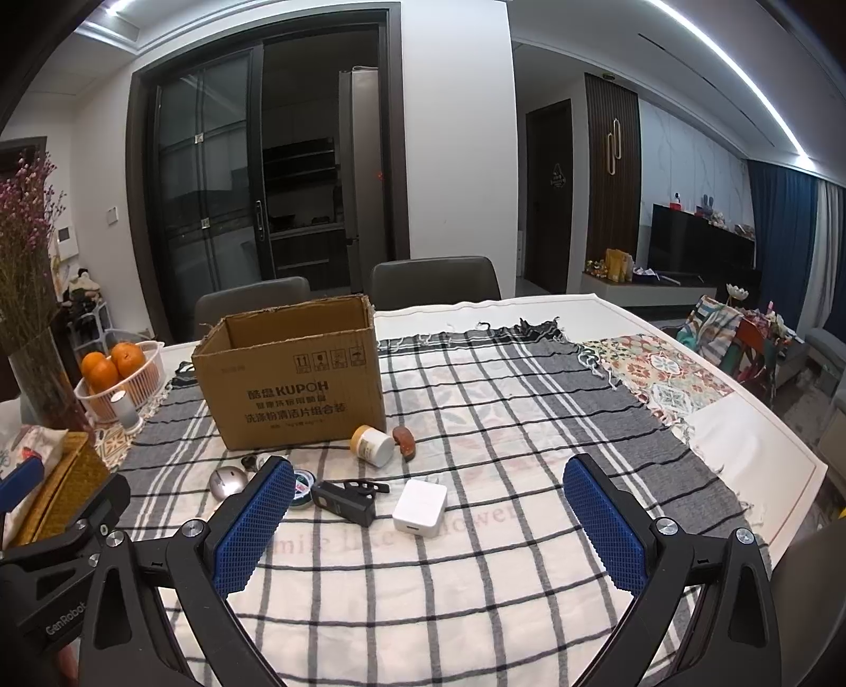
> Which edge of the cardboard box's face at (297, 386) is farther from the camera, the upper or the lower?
Lower.
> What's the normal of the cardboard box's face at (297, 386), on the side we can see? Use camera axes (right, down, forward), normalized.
x=0.21, y=0.43, z=-0.88
